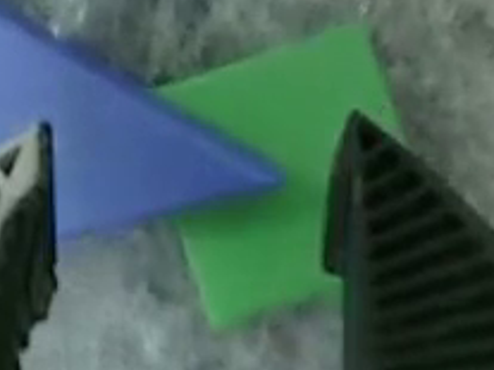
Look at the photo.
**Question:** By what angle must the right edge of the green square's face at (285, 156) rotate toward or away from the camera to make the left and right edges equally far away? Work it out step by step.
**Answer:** Normal (right, down, forward): (0.01, 0.08, -1.00)
Result: turn it toward the camera by 3 deg

